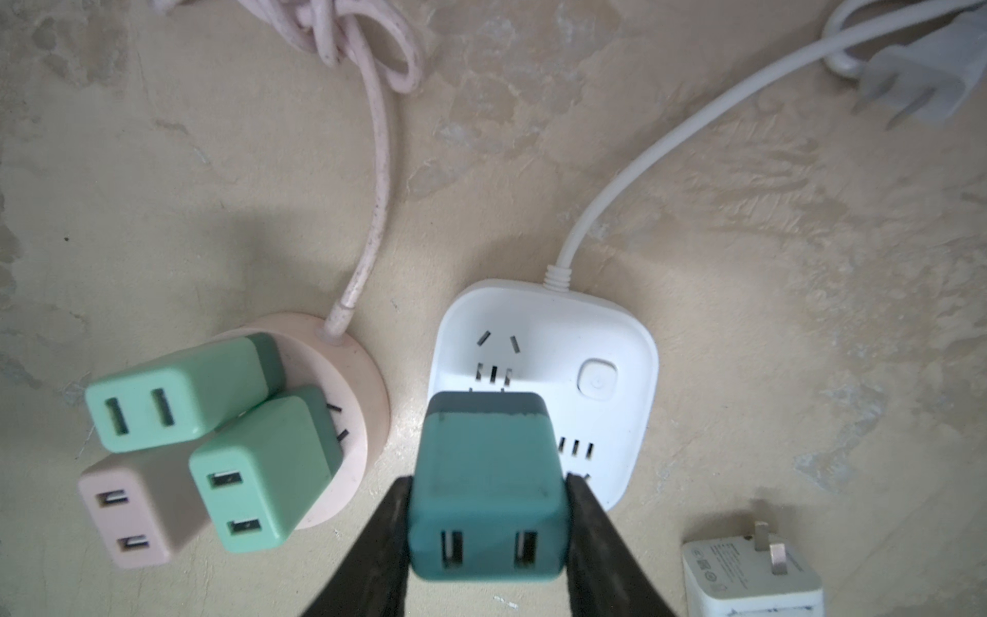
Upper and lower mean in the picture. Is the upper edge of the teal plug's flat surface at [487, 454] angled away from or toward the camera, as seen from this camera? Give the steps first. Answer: Normal (right, down, forward): [-0.02, -0.89, -0.46]
Result: away
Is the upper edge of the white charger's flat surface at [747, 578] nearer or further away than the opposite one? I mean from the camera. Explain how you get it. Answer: Normal (right, down, forward): [-0.21, -0.95, -0.24]
Result: further away
